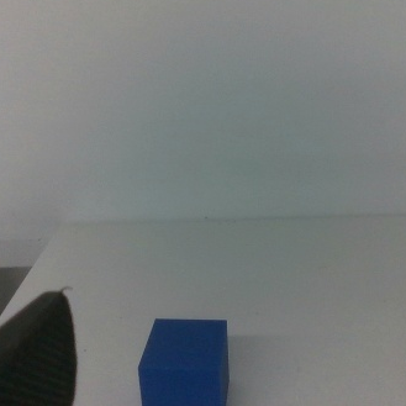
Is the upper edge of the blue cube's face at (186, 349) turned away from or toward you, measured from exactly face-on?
Away.
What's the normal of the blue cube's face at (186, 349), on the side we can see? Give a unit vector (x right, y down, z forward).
x=-0.05, y=-0.91, z=-0.41
